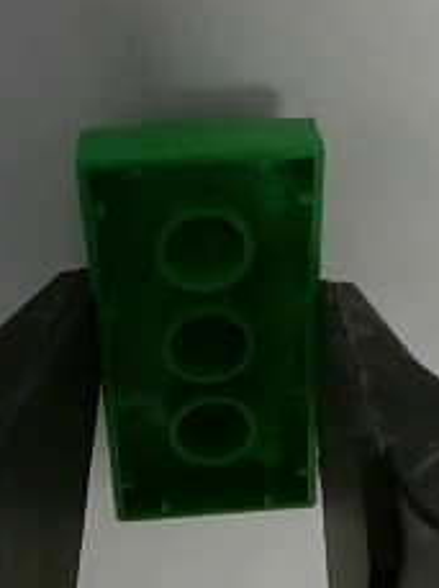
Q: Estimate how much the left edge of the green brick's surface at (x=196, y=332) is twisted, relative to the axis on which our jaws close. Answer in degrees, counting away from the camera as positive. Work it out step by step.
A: Normal (right, down, forward): (0.08, 0.54, -0.84)
Line between the fingertips: (1.00, 0.00, -0.04)
Result: -7
